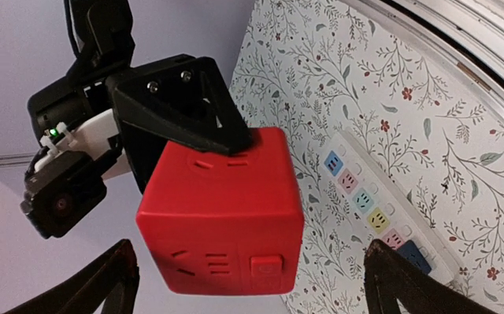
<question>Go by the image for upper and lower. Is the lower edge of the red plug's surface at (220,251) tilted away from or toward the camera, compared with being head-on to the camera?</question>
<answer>away from the camera</answer>
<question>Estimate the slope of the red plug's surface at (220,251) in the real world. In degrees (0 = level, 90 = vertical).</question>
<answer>63 degrees</answer>
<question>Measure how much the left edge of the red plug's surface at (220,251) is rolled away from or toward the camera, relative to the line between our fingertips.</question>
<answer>2 degrees toward the camera</answer>
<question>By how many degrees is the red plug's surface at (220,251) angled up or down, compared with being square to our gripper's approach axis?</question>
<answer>1 degree up</answer>
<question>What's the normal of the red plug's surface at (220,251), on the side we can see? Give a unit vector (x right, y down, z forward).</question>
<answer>(0.04, 0.52, -0.85)</answer>
